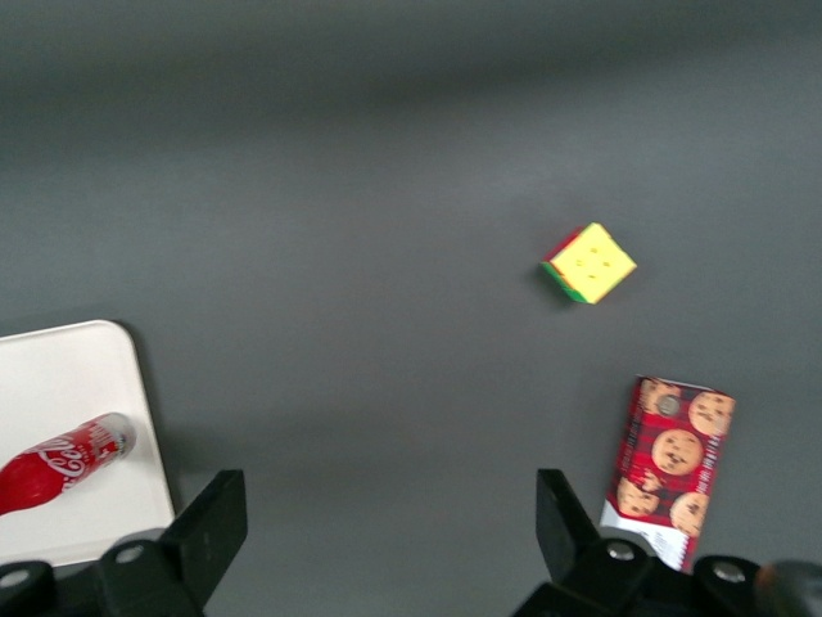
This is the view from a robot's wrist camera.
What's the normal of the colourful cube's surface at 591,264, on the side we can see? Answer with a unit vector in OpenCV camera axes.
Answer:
x=-0.13, y=0.09, z=-0.99
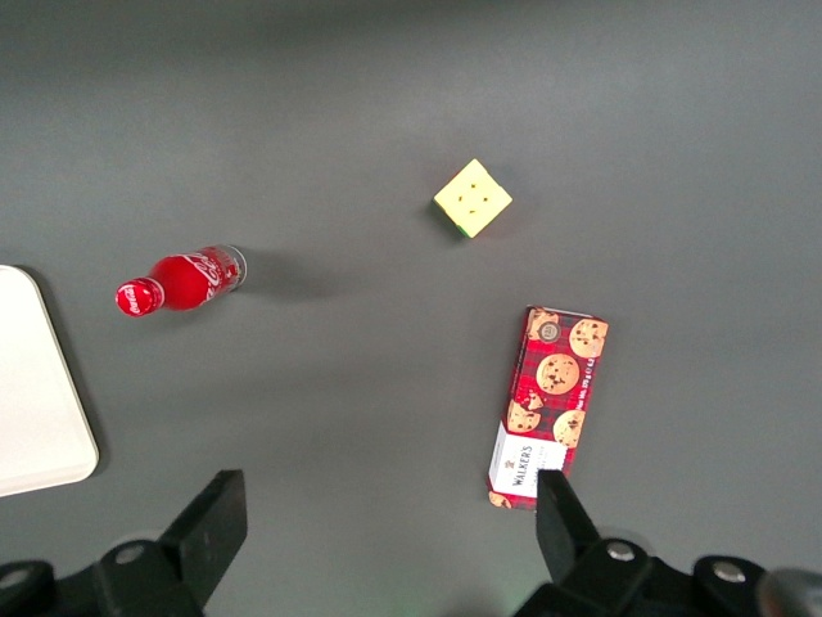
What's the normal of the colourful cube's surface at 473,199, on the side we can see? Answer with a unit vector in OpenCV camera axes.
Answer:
x=-0.11, y=0.21, z=-0.97
